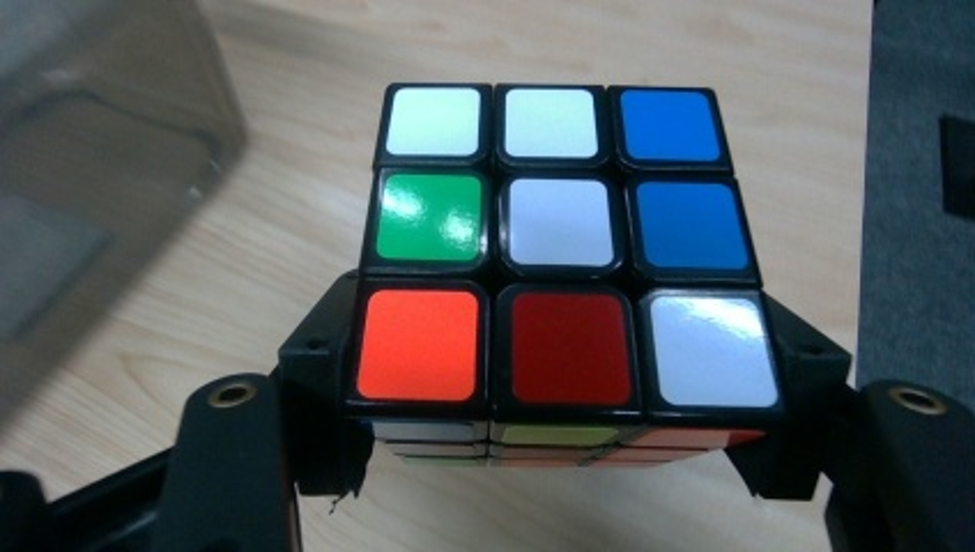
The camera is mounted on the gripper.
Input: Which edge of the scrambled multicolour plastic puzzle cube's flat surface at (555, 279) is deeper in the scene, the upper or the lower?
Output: Upper
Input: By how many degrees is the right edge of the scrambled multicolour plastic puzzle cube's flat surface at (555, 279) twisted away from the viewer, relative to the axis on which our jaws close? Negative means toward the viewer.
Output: -1
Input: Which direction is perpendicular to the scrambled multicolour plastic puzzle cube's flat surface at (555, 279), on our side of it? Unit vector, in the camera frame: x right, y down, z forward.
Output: [-0.01, -0.42, -0.91]
